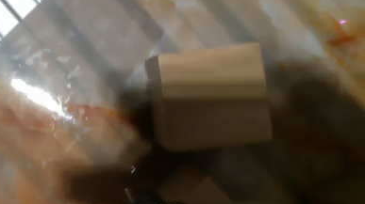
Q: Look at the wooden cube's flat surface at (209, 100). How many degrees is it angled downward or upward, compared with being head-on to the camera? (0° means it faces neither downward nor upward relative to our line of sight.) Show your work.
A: Normal (right, down, forward): [0.26, 0.00, -0.97]
Result: 0°
